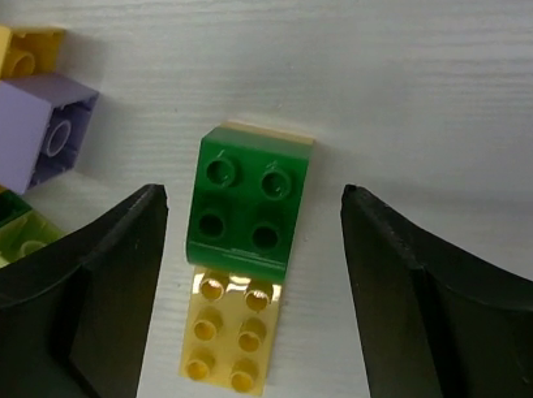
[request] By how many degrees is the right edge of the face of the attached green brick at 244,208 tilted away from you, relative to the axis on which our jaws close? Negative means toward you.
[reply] -8
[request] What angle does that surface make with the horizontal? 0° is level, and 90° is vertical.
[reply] 0 deg
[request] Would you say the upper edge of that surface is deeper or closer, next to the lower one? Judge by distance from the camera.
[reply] closer
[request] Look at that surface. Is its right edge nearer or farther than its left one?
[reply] nearer
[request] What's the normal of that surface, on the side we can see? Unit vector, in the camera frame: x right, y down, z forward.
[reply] x=-0.13, y=0.30, z=-0.94
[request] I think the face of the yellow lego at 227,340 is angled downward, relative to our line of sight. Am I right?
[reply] yes
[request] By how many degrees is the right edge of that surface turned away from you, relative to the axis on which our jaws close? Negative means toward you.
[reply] -9
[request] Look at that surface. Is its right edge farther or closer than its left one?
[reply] closer
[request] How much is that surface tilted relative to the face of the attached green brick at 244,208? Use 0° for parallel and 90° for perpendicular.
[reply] 2 deg
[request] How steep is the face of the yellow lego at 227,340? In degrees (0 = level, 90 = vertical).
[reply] 2 deg
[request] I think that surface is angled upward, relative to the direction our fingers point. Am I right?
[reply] yes
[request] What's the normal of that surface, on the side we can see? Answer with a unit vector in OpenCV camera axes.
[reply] x=-0.15, y=0.33, z=-0.93
